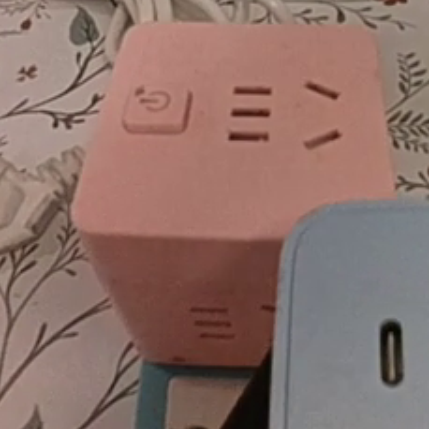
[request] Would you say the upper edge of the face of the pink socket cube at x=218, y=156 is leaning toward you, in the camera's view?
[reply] nope
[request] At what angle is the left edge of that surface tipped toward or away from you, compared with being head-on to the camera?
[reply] away from me by 7 degrees
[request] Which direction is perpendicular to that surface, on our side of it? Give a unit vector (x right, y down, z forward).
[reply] (-0.11, -0.57, -0.81)
